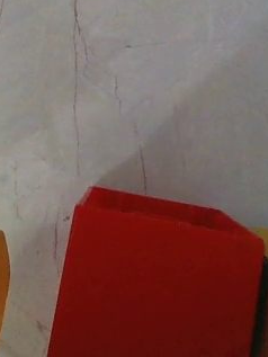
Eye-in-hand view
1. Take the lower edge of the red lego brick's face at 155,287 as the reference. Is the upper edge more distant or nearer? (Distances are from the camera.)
nearer
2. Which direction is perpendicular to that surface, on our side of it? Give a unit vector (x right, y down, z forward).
x=0.01, y=0.08, z=-1.00
